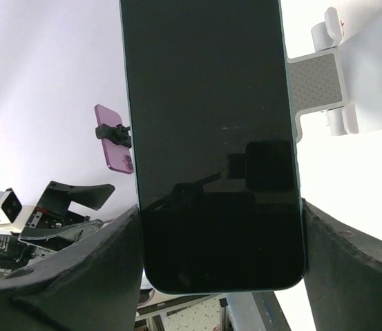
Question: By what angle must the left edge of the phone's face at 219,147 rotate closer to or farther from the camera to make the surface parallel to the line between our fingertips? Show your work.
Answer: Normal (right, down, forward): [-0.15, 0.01, -0.99]
Line between the fingertips: [0.99, 0.00, -0.12]
Result: turn it closer to the camera by 2°

